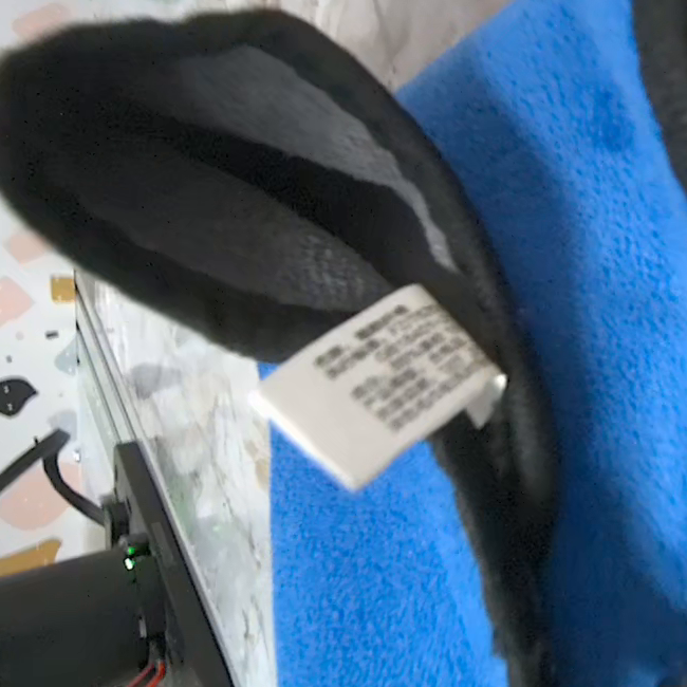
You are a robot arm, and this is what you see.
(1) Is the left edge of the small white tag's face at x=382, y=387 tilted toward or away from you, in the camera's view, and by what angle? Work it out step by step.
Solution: Normal (right, down, forward): (0.09, -0.61, -0.79)
Result: toward by 8 deg
